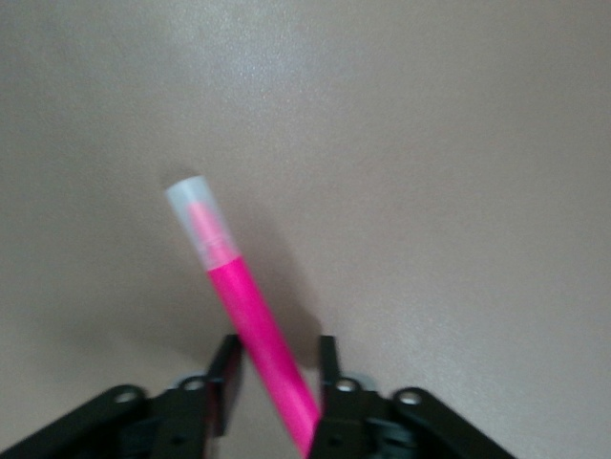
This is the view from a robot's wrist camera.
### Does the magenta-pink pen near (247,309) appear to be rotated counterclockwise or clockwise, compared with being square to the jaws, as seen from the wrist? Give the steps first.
Ends: upper (180,181); lower (320,447)
Axis, lower to upper (right, down, forward): (-0.47, -0.88, 0.04)
Fingers: (0.00, -0.11, 0.99)
Result: CCW.

